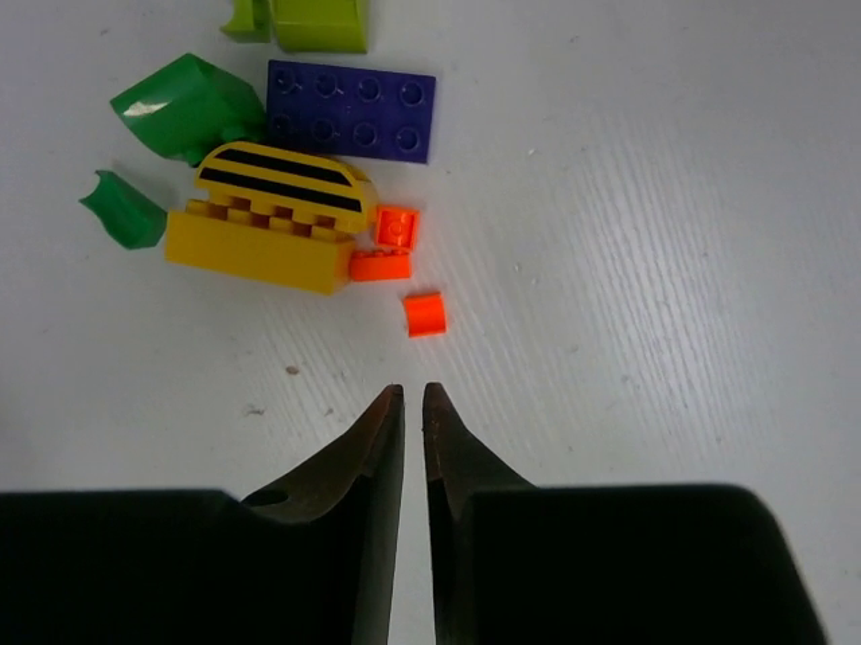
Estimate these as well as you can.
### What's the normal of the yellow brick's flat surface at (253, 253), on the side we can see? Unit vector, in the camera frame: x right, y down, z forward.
[-0.07, 0.21, -0.97]

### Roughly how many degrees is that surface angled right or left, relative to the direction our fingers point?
left by 4 degrees

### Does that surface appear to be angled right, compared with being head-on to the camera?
no

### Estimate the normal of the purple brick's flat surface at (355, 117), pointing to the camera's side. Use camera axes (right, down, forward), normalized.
[-0.05, 0.25, -0.97]

